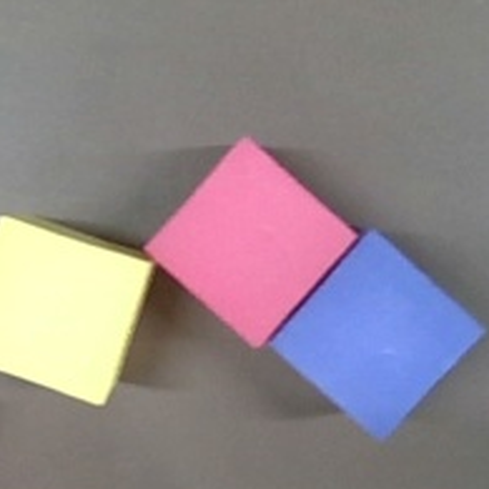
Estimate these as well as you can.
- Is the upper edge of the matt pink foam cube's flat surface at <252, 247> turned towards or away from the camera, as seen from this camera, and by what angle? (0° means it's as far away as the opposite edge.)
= Towards the camera by 2°
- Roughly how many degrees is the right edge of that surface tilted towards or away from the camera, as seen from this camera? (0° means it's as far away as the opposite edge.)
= Away from the camera by 2°
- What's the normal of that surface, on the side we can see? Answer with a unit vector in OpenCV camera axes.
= (0.03, 0.03, -1.00)
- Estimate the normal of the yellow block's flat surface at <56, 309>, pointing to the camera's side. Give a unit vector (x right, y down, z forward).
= (0.04, 0.04, -1.00)
